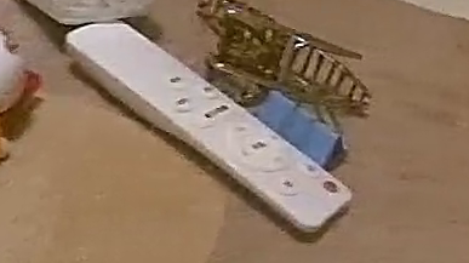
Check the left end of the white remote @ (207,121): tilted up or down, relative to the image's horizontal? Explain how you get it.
Ends: left (74,24); right (336,221)
Result: up

